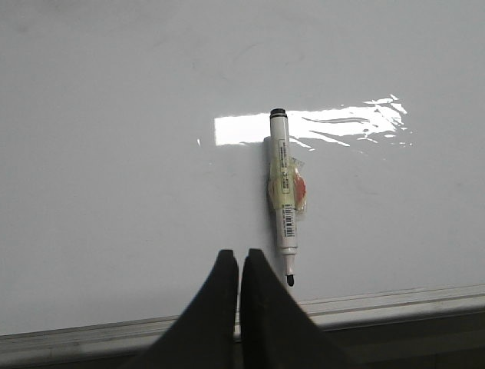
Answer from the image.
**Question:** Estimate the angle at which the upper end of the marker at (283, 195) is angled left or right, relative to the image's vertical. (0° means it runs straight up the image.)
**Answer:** Left by 5 degrees

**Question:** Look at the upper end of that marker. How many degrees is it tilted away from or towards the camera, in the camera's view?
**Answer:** Away by 11 degrees

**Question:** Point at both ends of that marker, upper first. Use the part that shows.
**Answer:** (276, 108) and (291, 285)

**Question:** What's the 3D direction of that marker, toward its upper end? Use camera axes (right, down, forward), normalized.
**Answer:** (-0.05, -0.97, 0.22)

